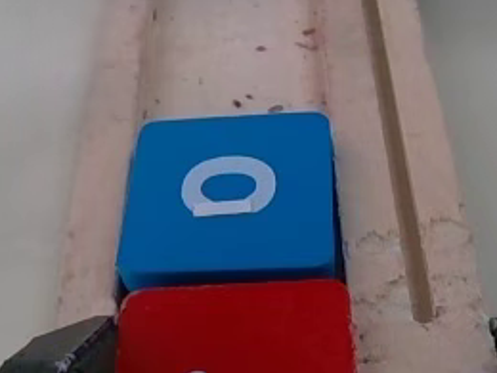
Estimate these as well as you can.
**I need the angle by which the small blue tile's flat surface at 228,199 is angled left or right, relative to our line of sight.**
Left by 6°

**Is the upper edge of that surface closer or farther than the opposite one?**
Farther

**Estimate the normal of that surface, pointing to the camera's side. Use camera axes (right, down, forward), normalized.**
[-0.06, -0.69, -0.72]

